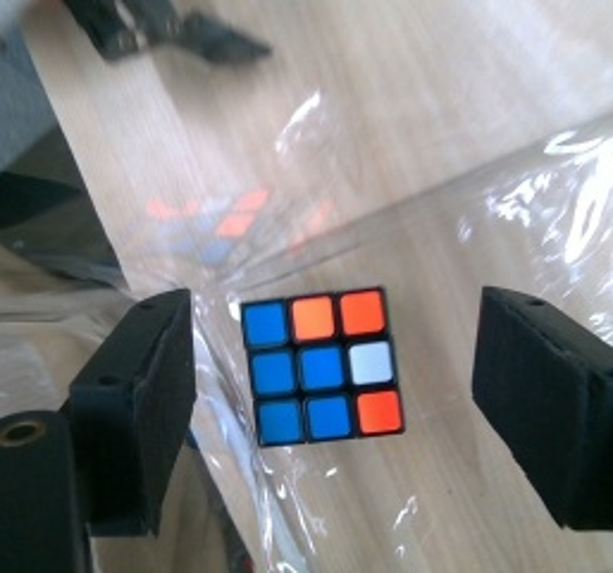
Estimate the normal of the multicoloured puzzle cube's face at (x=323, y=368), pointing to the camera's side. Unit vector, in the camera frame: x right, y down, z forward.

x=-0.11, y=0.01, z=-0.99

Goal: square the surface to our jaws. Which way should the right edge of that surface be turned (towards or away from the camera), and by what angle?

Turn it away from the camera by 8°.

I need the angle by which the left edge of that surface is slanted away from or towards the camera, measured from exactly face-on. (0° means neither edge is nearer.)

Away by 5°.

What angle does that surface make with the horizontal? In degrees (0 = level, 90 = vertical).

1°.

